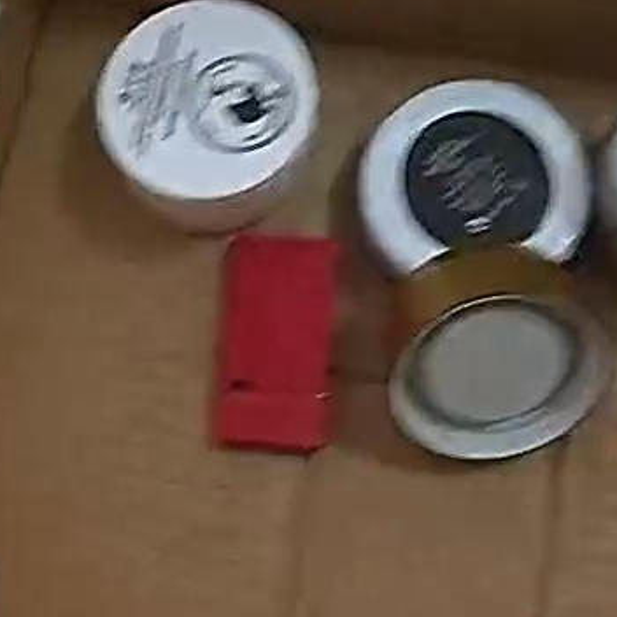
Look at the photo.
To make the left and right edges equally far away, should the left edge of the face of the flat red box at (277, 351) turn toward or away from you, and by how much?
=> turn it 3° toward me
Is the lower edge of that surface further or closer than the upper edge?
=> closer
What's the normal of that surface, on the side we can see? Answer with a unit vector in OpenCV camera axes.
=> x=-0.03, y=-0.21, z=-0.98
